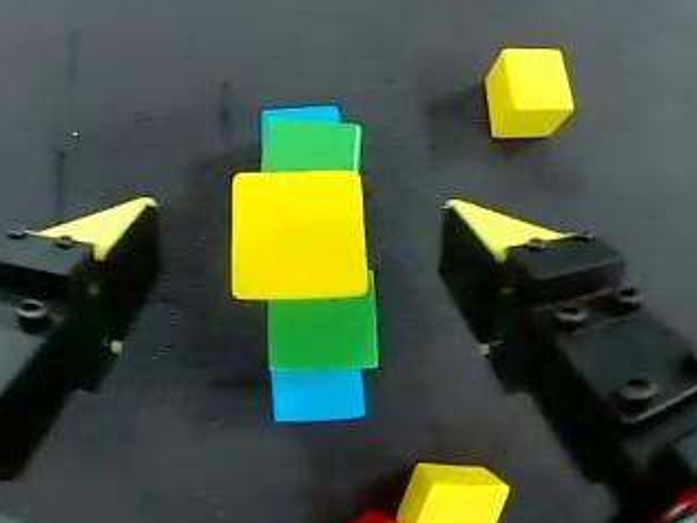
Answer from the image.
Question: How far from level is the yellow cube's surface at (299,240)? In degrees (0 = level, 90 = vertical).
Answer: 0 deg.

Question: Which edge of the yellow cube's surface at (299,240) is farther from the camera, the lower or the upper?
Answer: The upper edge.

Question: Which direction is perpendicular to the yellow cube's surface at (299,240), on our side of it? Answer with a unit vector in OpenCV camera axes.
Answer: [0.06, -0.11, -0.99]

